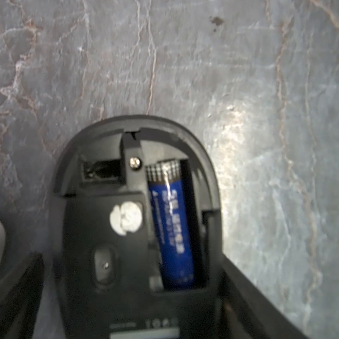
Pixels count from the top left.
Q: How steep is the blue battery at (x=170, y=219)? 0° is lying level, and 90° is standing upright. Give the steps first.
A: Ends: upper (x=164, y=160); lower (x=178, y=288)
Axis, lower to upper (right, down, forward): [-0.10, -0.99, -0.06]
Up: [0.18, 0.03, -0.98]
Result: 0 degrees
